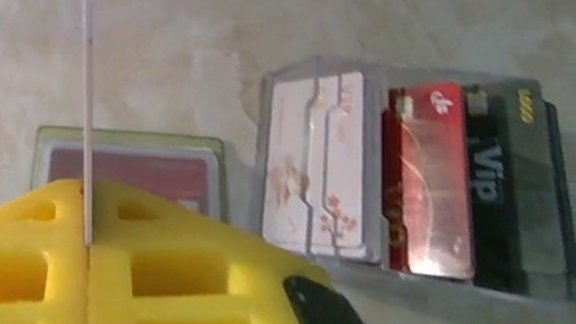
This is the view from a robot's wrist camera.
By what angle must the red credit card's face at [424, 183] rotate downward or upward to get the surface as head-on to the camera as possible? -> turn it 14 degrees down
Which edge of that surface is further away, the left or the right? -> left
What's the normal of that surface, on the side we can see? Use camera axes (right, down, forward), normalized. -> (-0.52, -0.26, -0.81)
